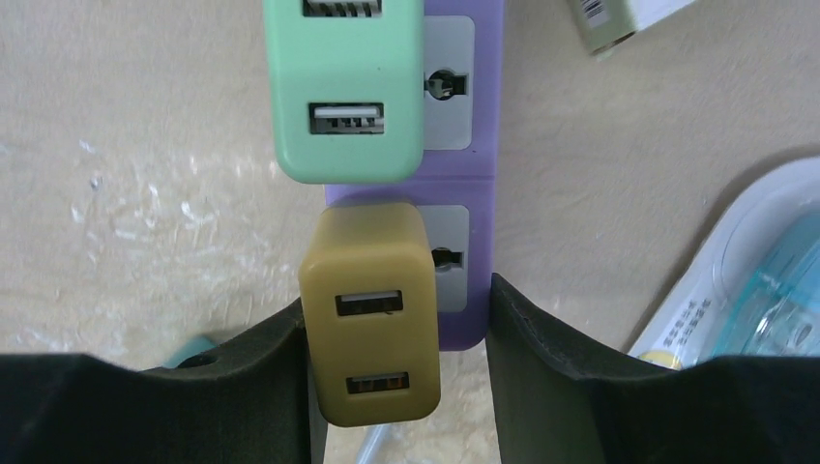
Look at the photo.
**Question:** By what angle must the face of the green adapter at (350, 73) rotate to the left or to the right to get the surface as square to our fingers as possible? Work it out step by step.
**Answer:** Normal (right, down, forward): x=0.09, y=0.24, z=-0.97
Fingers: x=0.01, y=-0.77, z=0.64
Result: turn it to the left by 7°

